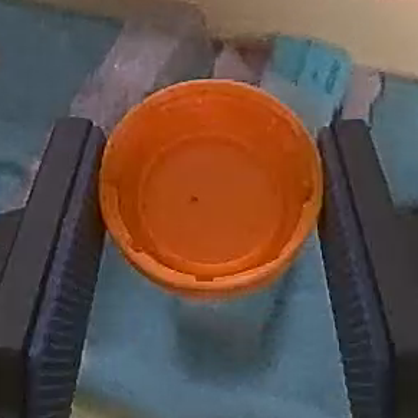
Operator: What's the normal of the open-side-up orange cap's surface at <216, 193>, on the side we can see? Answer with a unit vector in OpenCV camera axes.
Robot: [-0.05, -0.04, -1.00]
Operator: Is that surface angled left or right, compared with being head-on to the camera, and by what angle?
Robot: 3° left
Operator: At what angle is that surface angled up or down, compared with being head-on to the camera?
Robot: 3° up
